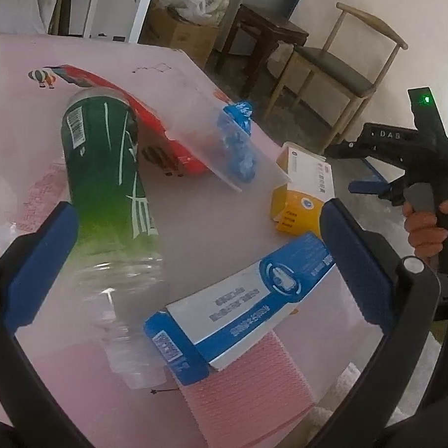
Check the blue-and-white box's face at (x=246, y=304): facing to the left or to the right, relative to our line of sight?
right
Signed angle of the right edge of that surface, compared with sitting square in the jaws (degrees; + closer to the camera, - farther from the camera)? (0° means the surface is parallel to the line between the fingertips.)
-29
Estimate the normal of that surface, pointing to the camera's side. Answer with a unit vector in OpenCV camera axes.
[0.52, -0.65, -0.56]
